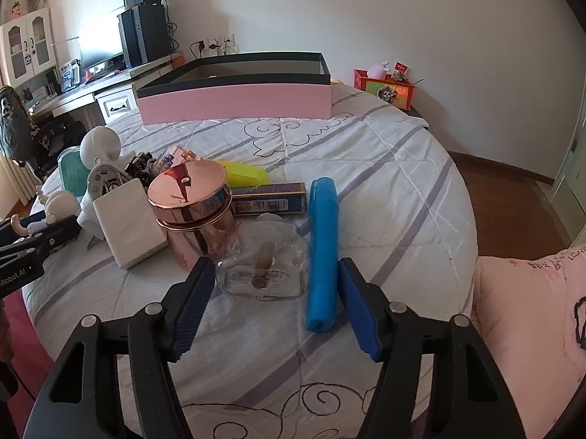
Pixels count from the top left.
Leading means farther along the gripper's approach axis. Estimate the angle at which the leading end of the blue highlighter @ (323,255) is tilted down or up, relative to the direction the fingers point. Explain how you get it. Ends: upper (323,177); lower (320,332)
Axis, lower to upper (right, down, forward): (0.09, -0.71, 0.70)
Fingers: (-0.08, -0.32, 0.94)
Result: 27° up
